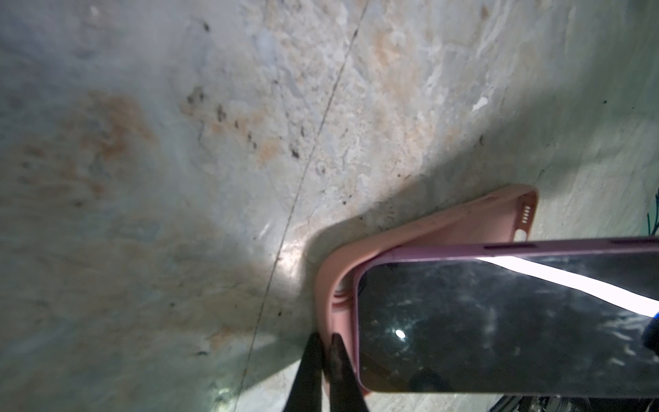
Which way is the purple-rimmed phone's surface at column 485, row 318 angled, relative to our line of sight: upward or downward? down
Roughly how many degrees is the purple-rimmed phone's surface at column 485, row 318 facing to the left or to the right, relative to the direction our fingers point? 0 deg
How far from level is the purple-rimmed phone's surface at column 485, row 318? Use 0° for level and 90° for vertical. 28 deg
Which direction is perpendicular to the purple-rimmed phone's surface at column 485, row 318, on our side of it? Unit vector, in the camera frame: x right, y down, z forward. x=0.02, y=0.27, z=-0.96
